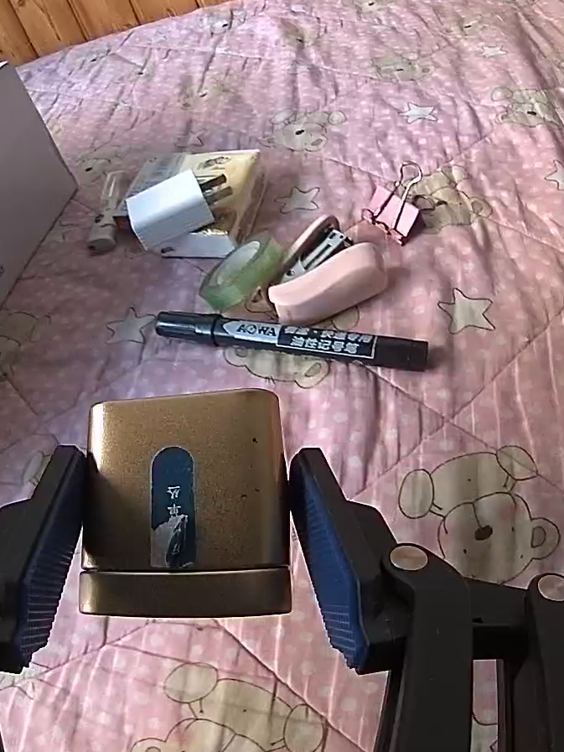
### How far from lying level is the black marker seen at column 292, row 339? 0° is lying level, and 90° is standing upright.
0 deg

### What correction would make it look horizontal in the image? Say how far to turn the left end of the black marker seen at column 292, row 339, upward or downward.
turn it 8 deg down

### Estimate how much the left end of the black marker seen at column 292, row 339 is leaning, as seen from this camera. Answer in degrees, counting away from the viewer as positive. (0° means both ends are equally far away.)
18

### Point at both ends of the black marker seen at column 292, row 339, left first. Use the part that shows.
column 155, row 320 and column 429, row 357

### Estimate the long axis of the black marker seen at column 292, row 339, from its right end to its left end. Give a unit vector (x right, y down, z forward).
x=-0.94, y=-0.16, z=0.29

